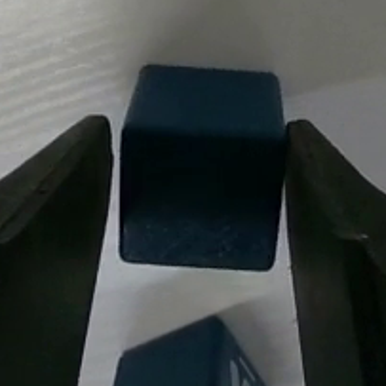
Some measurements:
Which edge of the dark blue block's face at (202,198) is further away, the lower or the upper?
lower
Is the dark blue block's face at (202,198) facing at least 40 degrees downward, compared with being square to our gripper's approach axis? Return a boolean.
false
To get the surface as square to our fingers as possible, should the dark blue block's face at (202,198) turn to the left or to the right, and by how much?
turn it left by 1 degree
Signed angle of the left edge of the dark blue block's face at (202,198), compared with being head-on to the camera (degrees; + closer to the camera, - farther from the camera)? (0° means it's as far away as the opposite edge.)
-1
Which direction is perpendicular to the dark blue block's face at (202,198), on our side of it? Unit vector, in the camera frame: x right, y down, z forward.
x=-0.03, y=0.52, z=-0.85
